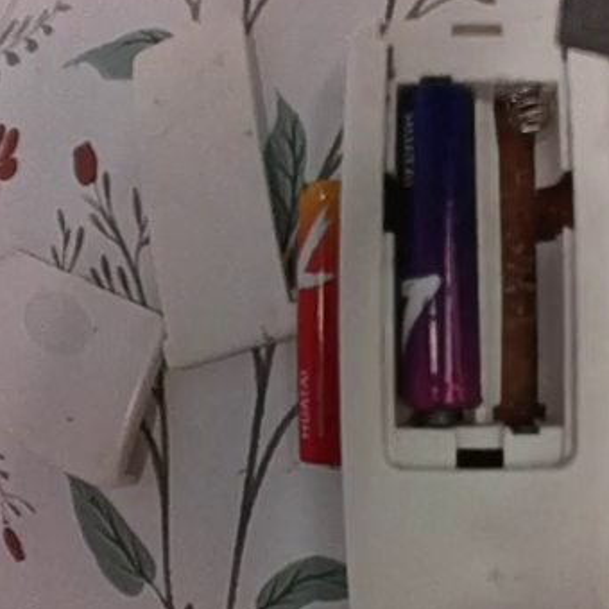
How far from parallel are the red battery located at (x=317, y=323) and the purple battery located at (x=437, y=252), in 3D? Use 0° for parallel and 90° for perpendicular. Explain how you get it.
Ends: upper (x=320, y=181); lower (x=320, y=465)
Axis, lower to upper (right, down, forward): (0.00, -1.00, 0.04)
Other ends: upper (x=439, y=79); lower (x=437, y=425)
Other axis, lower to upper: (0.01, -1.00, 0.09)
Result: 2°.

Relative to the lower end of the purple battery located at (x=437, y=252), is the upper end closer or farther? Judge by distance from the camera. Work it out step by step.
Ends: upper (x=439, y=79); lower (x=437, y=425)
Axis, lower to upper (right, down, forward): (0.01, -1.00, 0.09)
Result: Farther.

